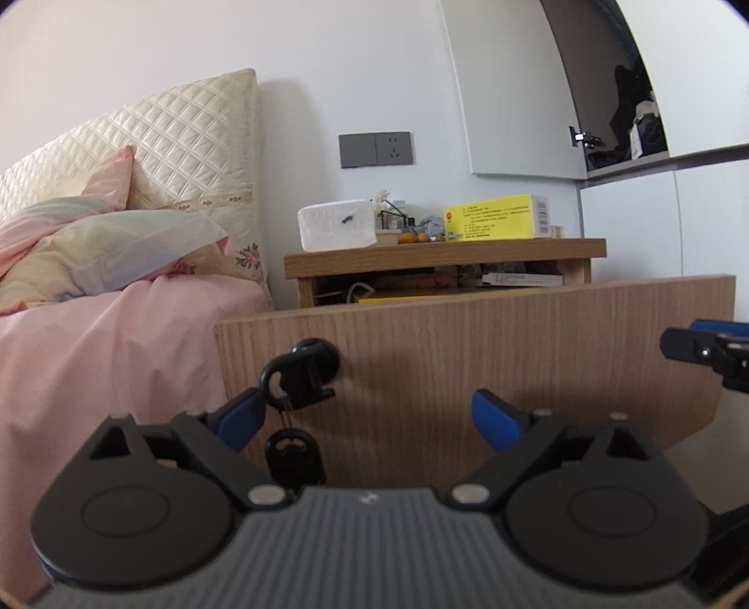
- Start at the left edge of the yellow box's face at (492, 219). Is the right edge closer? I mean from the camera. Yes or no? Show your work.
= Normal (right, down, forward): x=-0.87, y=0.14, z=-0.47
Result: Yes.
